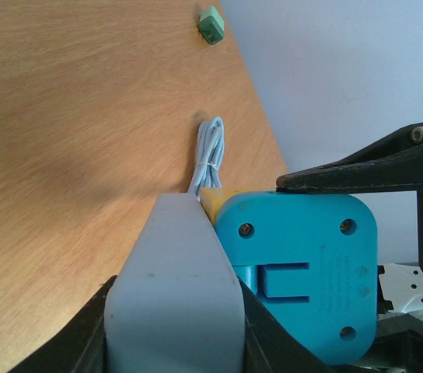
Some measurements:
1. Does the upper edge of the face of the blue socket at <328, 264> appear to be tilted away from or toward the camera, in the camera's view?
toward the camera
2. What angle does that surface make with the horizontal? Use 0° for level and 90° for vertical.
55°
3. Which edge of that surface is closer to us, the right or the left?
the left edge
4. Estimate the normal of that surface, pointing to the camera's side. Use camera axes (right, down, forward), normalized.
[0.10, 0.08, -0.99]
